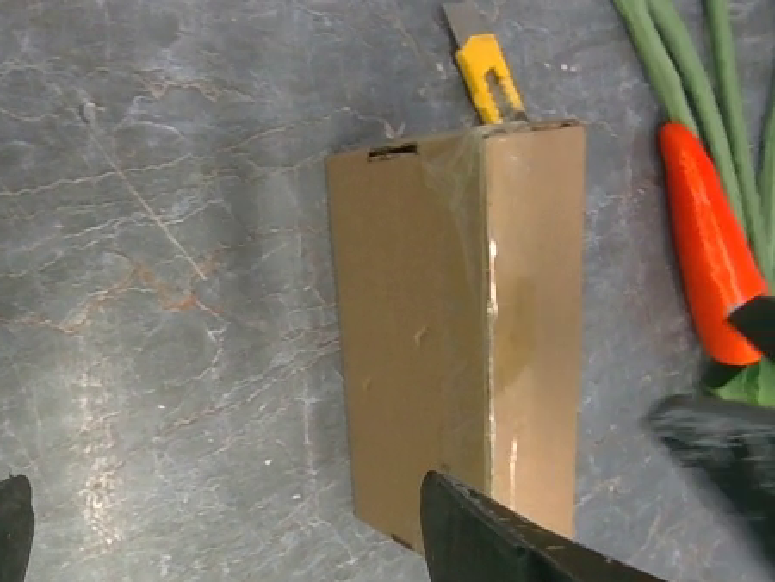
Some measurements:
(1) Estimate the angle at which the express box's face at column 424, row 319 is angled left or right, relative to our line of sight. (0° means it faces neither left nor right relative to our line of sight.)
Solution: 48° left
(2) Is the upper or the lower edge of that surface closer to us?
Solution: Upper
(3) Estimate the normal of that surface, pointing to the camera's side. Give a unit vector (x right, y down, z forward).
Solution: x=-0.76, y=0.17, z=-0.63
